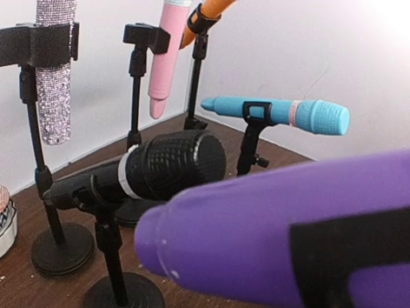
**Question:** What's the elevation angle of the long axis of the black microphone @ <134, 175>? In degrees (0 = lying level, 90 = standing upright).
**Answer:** 30°.

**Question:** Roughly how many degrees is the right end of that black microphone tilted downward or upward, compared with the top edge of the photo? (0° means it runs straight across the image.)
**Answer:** 15° up.

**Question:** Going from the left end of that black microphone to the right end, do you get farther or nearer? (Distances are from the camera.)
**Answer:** Nearer.

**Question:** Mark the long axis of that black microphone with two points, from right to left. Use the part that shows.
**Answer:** <224, 153> and <45, 202>

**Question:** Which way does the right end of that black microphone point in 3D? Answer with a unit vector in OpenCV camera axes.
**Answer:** [0.80, -0.18, -0.57]

